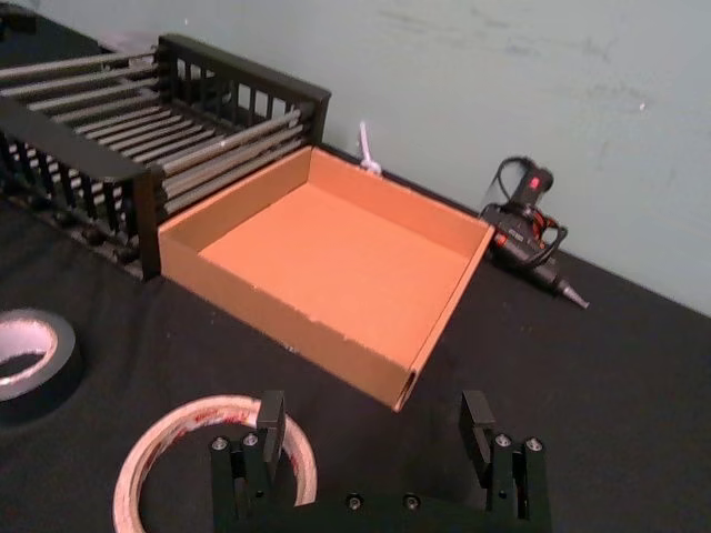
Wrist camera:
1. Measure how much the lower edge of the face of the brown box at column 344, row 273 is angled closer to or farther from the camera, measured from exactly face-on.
Closer by 50 deg.
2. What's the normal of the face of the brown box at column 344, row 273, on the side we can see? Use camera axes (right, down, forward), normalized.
(0.20, -0.76, -0.62)
